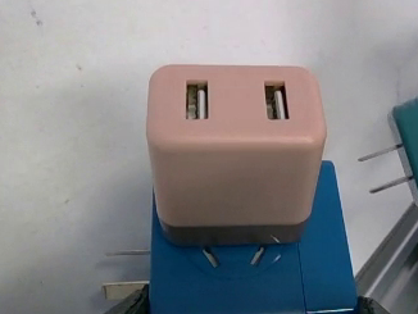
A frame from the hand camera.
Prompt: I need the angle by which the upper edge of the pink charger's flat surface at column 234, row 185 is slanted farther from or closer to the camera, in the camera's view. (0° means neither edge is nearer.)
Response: 49° closer

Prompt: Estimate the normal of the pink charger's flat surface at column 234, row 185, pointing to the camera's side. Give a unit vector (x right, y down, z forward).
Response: (0.05, 0.72, -0.69)

